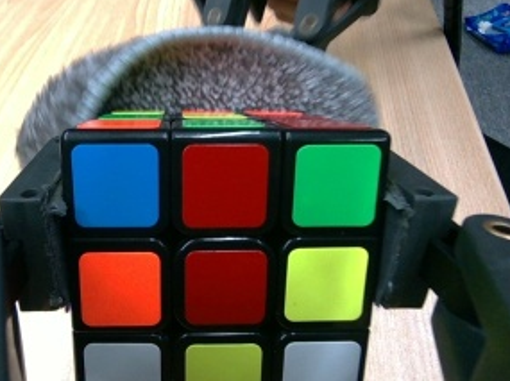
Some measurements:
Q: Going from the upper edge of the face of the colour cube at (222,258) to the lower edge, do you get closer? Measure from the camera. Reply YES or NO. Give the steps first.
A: Normal (right, down, forward): x=0.20, y=0.28, z=-0.94
Result: NO
